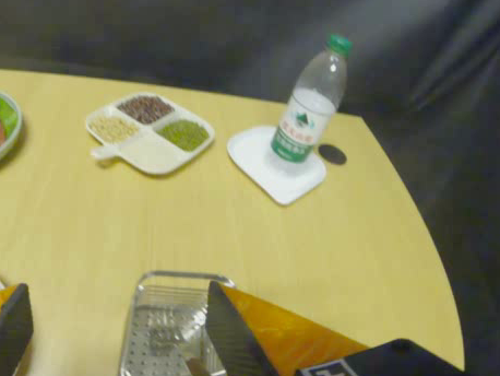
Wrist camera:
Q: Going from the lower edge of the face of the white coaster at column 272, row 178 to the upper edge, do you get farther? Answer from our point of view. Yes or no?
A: Yes
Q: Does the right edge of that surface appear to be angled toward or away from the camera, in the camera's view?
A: Away from the camera
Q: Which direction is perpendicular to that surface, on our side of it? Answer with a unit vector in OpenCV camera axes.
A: [0.24, -0.67, -0.70]
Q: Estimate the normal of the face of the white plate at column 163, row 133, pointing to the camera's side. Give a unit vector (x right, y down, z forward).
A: [0.31, -0.67, -0.68]
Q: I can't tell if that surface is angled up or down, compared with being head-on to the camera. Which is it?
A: Up
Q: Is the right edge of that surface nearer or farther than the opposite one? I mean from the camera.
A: Farther
